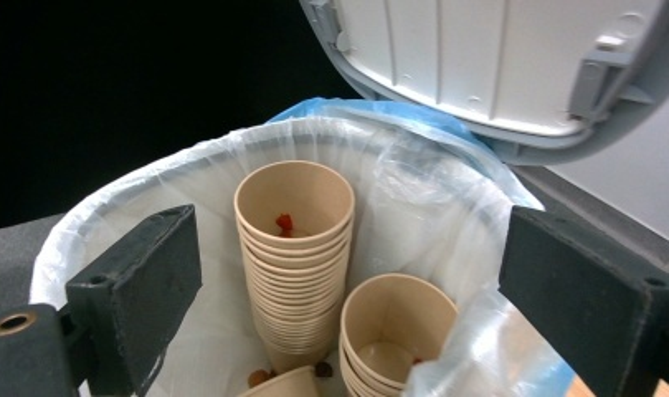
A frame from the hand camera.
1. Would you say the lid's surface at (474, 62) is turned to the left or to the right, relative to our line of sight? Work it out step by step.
Normal (right, down, forward): (-0.73, 0.62, -0.29)
Result: To the left
